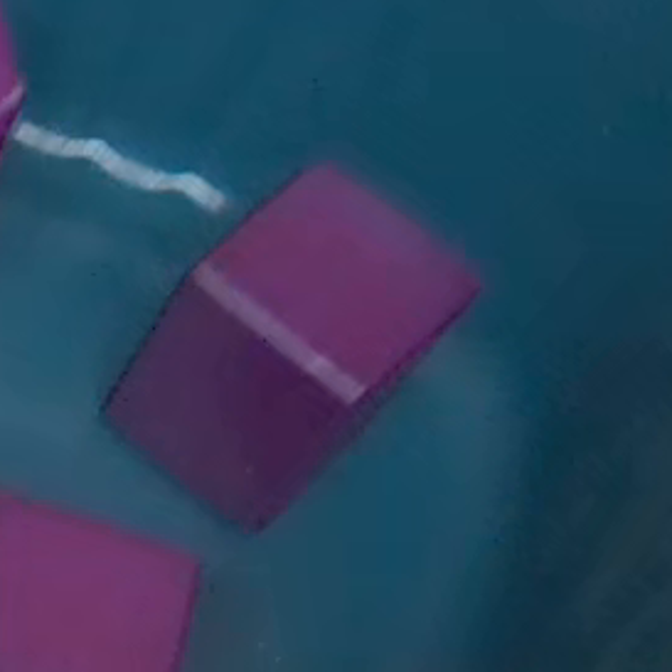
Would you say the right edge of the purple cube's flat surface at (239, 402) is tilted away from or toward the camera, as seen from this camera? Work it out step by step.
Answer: Normal (right, down, forward): [-0.46, 0.45, -0.77]
Result: Toward the camera.
